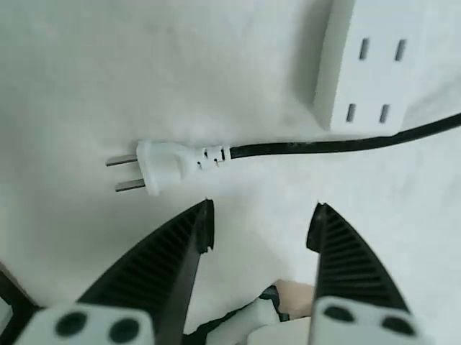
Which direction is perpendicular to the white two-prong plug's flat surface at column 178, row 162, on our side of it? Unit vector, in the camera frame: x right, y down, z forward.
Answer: (-0.01, 0.46, -0.89)
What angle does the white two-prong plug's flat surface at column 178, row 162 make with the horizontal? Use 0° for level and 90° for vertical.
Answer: 0 degrees
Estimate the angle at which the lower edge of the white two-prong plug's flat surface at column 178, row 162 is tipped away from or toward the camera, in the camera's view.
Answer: 26 degrees away from the camera
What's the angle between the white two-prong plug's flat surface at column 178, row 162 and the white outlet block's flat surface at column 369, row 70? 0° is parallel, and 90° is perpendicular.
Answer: 2 degrees
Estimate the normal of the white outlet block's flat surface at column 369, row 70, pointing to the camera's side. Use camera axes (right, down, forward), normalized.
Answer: (0.02, 0.44, -0.90)
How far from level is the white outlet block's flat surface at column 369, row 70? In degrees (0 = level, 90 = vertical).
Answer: 2 degrees
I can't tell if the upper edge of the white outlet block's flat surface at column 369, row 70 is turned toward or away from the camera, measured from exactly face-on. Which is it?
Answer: toward the camera
